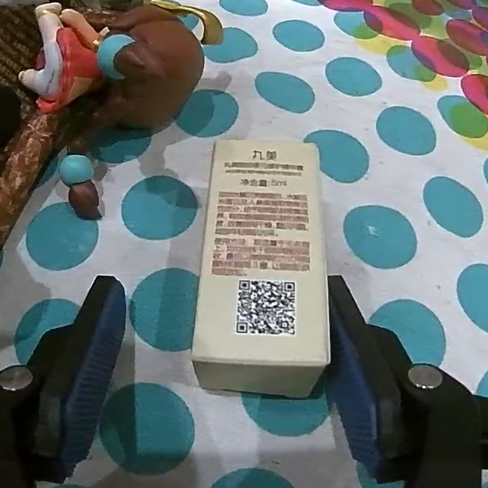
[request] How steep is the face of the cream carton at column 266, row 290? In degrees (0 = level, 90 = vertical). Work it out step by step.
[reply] Normal (right, down, forward): [-0.03, -0.41, -0.91]
Up: [0.04, -0.49, -0.87]
Result: 6 degrees.
